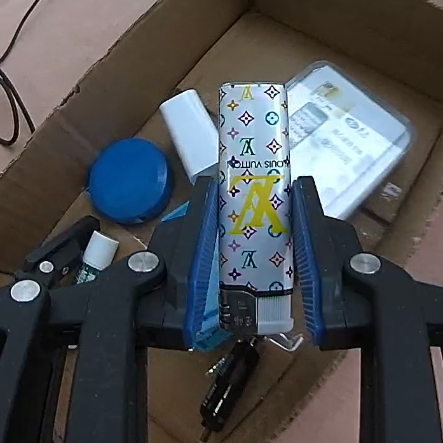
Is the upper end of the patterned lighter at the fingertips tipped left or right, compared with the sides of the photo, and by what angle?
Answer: 2 deg left.
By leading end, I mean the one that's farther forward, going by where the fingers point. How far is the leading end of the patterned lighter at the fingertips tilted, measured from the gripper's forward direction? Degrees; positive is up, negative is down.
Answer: 54
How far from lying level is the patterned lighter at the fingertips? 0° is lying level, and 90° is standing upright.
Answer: 11 deg.
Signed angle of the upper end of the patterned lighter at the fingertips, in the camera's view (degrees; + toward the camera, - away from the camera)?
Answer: -4
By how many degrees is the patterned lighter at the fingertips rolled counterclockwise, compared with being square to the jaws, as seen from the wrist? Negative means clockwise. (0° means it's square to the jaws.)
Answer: 2
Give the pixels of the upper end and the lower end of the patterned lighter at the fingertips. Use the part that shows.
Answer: <250, 82> and <259, 336>
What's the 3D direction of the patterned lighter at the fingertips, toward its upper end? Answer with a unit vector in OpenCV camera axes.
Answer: [-0.02, -1.00, 0.03]
